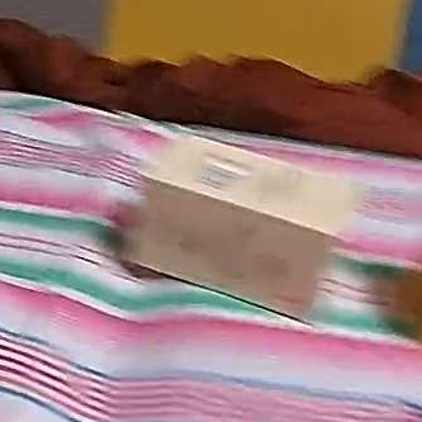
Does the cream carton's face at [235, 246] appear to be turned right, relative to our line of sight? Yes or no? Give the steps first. Normal (right, down, forward): (-0.35, 0.46, -0.82)
Result: No
